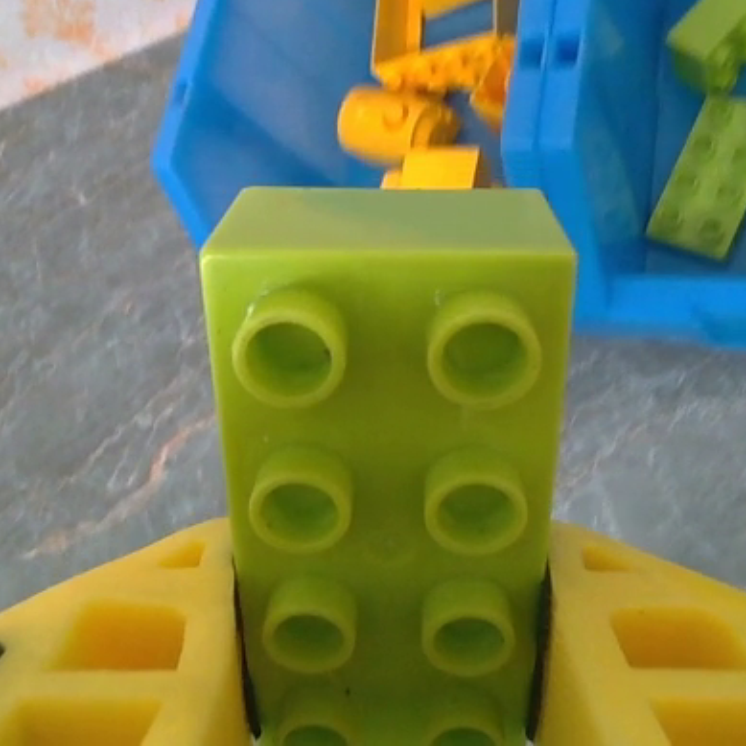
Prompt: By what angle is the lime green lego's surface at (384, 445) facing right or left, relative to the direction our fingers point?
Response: left by 1 degree

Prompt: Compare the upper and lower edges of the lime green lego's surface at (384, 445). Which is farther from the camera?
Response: lower

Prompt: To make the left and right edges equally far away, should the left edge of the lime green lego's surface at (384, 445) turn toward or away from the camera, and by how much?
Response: turn it toward the camera by 3 degrees

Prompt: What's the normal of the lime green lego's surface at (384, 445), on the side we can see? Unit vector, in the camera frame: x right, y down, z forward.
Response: (-0.06, 0.45, -0.89)

